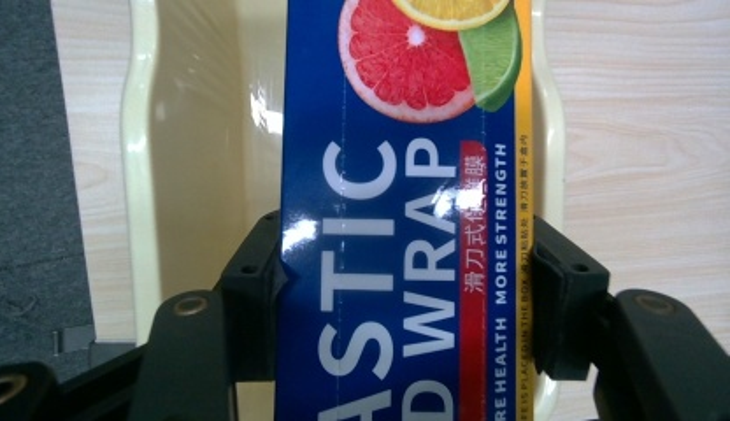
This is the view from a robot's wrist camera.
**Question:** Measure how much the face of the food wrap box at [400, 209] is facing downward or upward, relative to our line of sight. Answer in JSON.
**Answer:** {"direction": "up", "degrees": 5}

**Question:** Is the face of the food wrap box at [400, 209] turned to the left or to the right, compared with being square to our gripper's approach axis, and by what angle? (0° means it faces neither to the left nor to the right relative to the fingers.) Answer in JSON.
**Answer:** {"direction": "right", "degrees": 1}

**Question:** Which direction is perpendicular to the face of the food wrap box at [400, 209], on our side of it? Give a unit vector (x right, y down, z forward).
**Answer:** (0.04, -0.08, -1.00)

